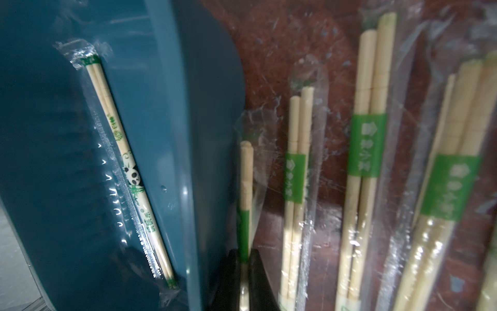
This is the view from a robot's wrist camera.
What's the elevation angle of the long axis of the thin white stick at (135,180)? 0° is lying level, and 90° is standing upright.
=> 1 degree.
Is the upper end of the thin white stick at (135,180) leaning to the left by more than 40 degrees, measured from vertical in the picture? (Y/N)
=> N
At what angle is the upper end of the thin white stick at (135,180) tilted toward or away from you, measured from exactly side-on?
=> 16 degrees toward me.
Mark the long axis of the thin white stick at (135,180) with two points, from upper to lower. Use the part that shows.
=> (94,63) and (173,287)
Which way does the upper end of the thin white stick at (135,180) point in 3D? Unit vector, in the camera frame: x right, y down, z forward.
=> (-0.19, -0.95, -0.25)
